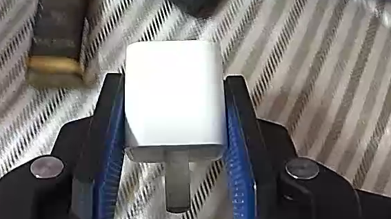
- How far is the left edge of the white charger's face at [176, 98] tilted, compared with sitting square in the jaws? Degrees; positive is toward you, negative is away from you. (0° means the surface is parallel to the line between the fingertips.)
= -2
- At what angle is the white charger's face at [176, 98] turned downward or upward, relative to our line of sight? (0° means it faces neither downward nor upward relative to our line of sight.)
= Upward by 14°
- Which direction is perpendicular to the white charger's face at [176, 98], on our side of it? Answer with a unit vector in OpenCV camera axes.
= (0.02, -0.22, -0.97)
